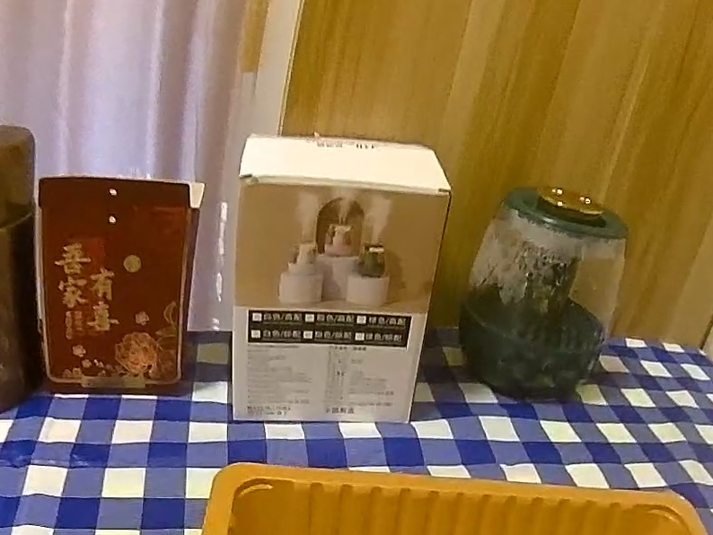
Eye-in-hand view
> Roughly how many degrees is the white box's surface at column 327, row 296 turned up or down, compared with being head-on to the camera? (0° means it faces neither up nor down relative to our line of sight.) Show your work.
Normal (right, down, forward): x=0.08, y=0.39, z=-0.92
Result: 25° down.
